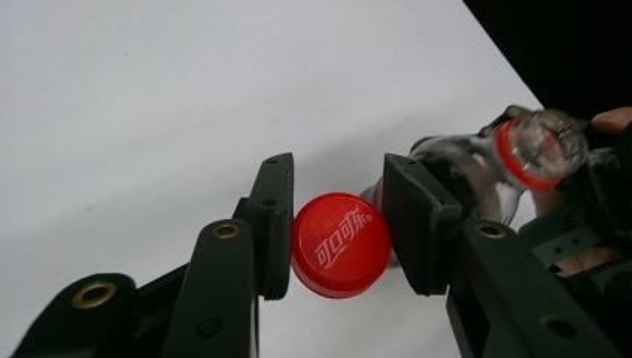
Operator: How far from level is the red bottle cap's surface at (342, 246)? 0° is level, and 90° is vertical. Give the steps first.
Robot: Normal (right, down, forward): x=0.15, y=-0.35, z=-0.93
Up: x=0.35, y=-0.32, z=-0.88
Result: 12 degrees
